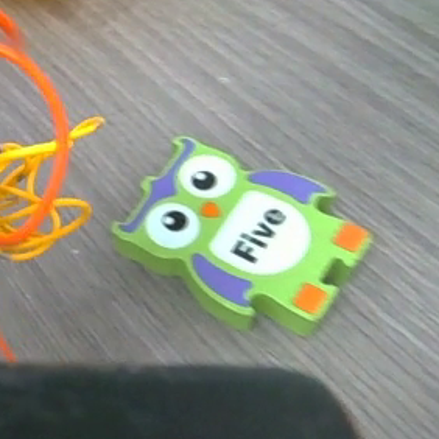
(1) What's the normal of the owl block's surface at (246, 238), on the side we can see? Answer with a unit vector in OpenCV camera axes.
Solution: [0.04, -0.43, -0.90]
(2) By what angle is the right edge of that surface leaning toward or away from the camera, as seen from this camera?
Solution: Away by 4°.
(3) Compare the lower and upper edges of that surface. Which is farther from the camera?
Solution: Upper.
